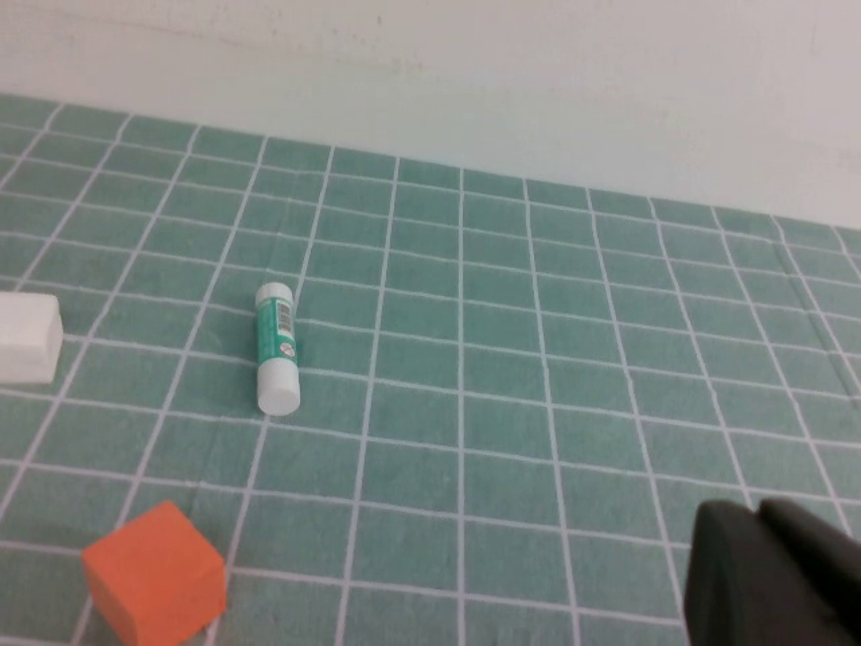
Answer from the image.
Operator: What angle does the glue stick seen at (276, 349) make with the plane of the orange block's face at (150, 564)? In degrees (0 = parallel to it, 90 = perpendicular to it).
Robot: 2 degrees.
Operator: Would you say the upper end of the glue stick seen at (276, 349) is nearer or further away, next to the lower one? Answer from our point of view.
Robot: Further away.
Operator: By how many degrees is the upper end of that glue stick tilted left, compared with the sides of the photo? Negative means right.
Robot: 2
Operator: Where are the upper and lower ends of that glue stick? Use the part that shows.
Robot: (274, 283) and (278, 415)
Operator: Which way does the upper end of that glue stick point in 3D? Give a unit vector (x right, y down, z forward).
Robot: x=-0.16, y=-0.65, z=0.74
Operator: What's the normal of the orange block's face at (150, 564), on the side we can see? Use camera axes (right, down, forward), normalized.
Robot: x=0.18, y=-0.73, z=-0.66
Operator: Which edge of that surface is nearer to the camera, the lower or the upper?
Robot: Lower.
